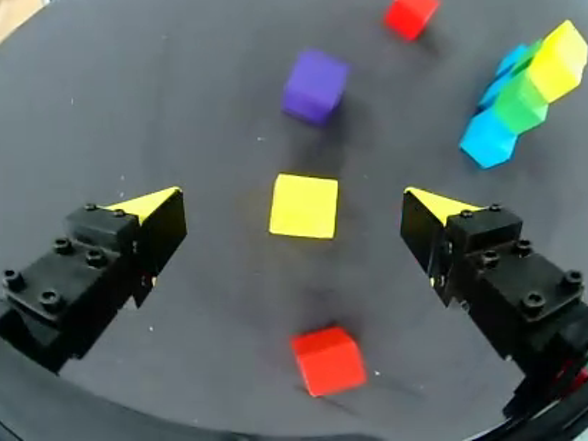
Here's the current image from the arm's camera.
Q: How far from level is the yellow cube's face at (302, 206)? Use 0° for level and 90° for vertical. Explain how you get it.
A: Normal (right, down, forward): [0.10, 0.01, -1.00]
Up: [0.11, -0.01, -0.99]
Result: 1°.
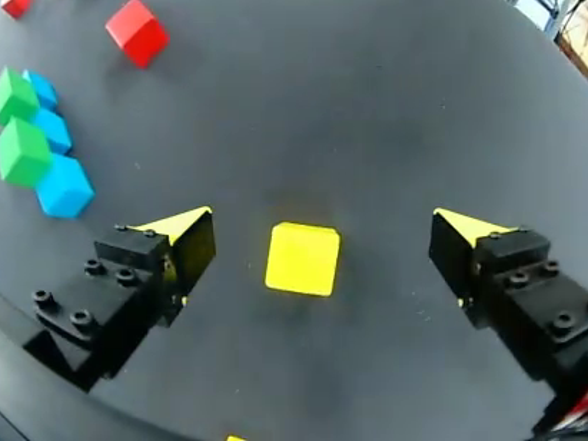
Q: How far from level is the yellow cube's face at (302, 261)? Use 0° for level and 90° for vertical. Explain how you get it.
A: Normal (right, down, forward): [-0.08, 0.04, -1.00]
Up: [-0.08, 0.05, -1.00]
Result: 0°.
